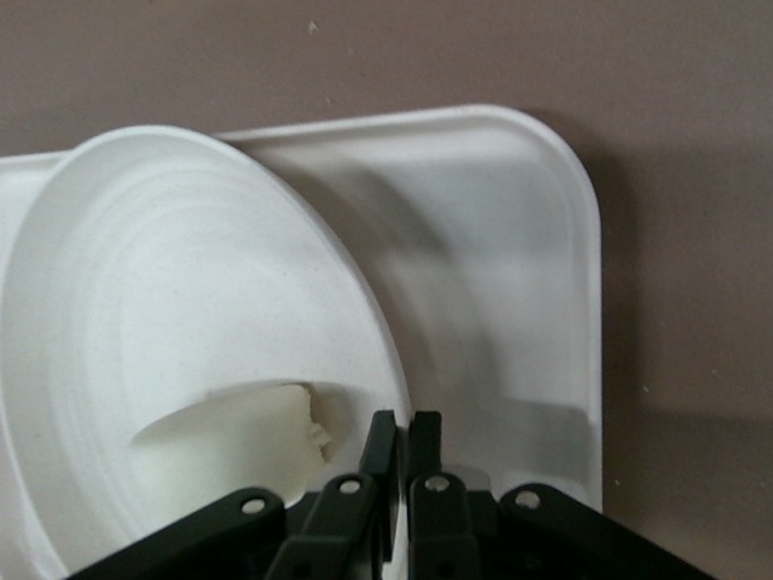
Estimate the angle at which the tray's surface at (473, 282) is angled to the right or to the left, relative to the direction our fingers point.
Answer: 25° left
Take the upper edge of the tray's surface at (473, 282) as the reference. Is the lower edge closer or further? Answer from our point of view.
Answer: Further
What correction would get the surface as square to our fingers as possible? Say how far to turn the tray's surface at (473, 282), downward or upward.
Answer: Turn it 1° down
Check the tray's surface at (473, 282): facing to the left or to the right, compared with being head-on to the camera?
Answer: Left
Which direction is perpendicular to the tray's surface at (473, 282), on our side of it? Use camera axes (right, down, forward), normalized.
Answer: (-0.51, 0.17, -0.84)
